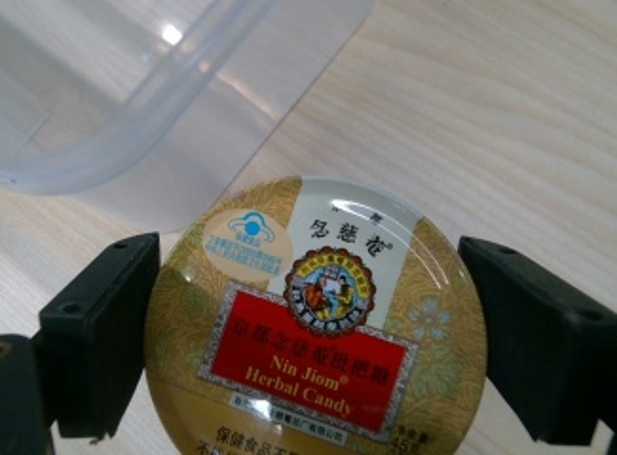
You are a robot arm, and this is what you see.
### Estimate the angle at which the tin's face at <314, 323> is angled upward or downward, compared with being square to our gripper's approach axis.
up by 22°

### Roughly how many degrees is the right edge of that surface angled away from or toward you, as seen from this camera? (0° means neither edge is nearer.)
away by 3°

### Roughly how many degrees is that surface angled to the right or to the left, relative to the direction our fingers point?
left by 4°

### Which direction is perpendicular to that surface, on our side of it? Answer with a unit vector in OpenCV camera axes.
[0.04, -0.08, -1.00]

